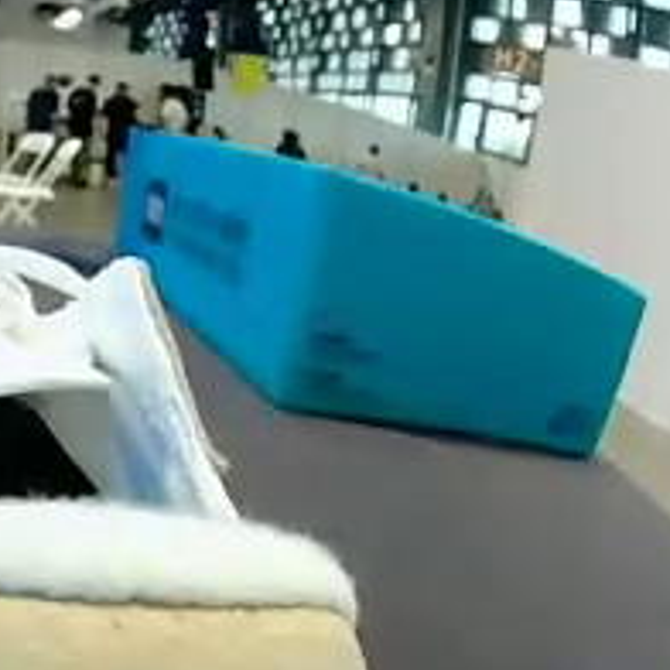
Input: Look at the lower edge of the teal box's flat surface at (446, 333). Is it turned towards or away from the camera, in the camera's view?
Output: Away.
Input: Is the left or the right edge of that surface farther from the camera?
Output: Right.
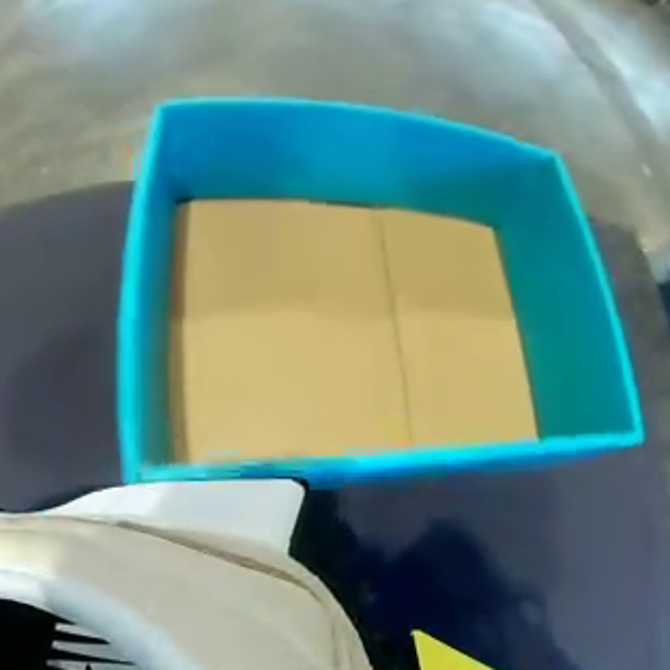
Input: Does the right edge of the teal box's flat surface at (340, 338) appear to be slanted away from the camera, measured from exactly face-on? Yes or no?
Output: Yes.
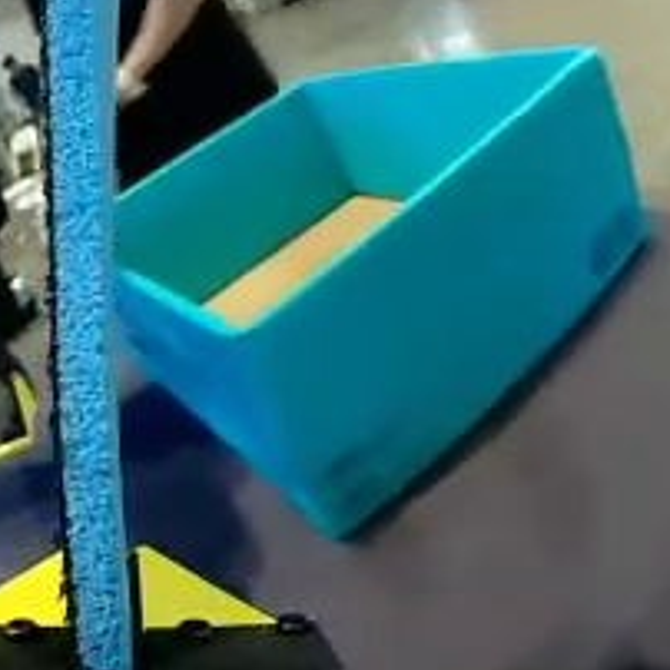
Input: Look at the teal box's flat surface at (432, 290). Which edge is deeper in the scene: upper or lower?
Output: Lower.
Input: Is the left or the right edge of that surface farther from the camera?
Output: Right.
